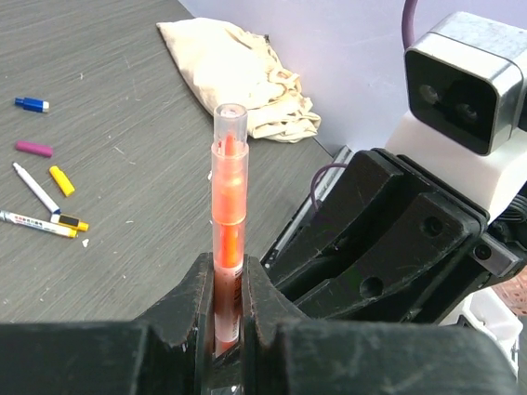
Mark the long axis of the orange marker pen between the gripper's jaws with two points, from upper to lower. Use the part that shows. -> (232, 104) and (224, 348)
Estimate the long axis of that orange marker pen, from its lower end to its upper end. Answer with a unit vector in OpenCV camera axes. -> (0.08, -0.85, -0.52)
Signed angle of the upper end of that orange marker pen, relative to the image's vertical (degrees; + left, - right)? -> -2
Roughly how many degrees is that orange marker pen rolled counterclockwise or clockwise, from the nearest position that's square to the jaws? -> 1° clockwise
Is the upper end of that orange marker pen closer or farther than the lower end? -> Closer
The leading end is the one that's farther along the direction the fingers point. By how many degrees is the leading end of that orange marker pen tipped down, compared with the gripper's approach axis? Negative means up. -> -75
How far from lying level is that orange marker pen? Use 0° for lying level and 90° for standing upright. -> 53°
